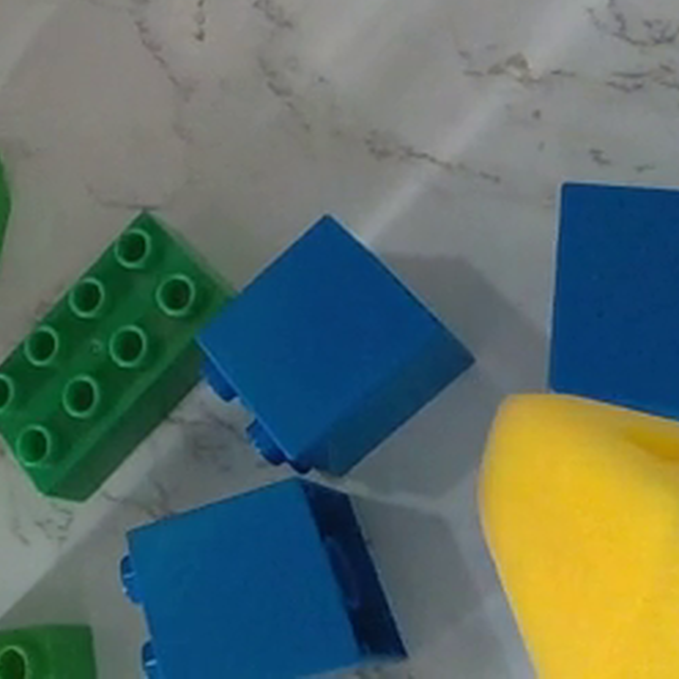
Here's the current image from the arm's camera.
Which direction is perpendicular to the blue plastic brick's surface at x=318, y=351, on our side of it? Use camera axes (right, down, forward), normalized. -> x=-0.26, y=-0.20, z=-0.94
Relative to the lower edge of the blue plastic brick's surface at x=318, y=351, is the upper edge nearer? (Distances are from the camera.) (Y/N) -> N
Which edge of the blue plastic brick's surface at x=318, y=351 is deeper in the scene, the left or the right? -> left
